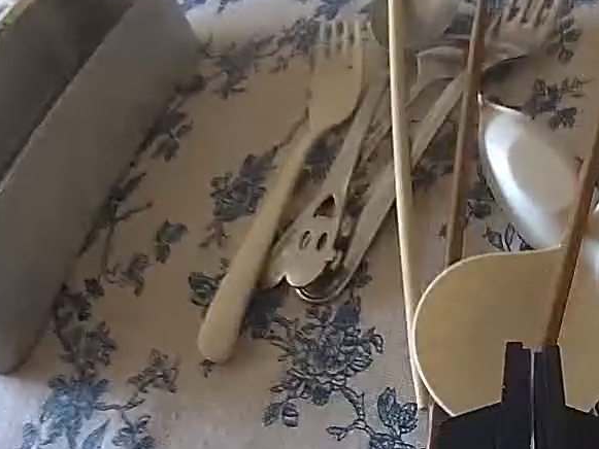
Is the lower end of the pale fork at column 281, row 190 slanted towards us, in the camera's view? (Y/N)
Y
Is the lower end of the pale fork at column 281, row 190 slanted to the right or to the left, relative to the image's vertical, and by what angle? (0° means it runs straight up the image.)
To the left by 26 deg.
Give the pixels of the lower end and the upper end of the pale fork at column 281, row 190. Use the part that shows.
column 205, row 358 and column 369, row 26
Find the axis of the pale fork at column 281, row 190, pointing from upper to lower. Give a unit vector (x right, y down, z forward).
[-0.36, 0.79, -0.50]
